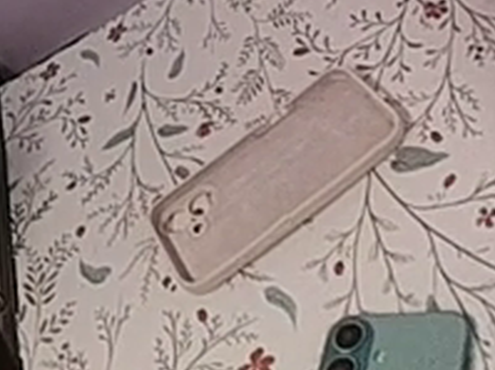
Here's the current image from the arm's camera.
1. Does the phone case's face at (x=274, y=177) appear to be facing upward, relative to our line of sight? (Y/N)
Y
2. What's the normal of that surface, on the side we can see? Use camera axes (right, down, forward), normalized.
(-0.39, -0.52, -0.76)
